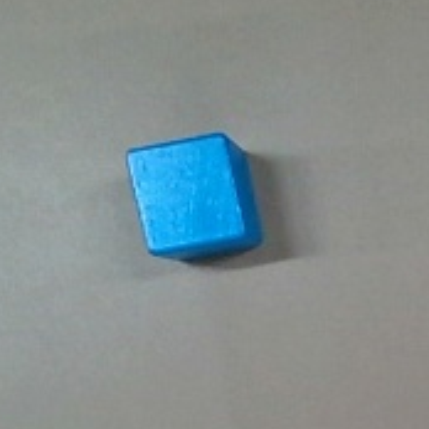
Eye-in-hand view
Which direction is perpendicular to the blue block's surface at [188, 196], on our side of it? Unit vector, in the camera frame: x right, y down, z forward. [-0.21, -0.10, -0.97]
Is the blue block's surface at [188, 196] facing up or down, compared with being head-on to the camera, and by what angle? Up by 7°
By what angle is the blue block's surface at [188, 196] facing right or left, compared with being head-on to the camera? Left by 13°
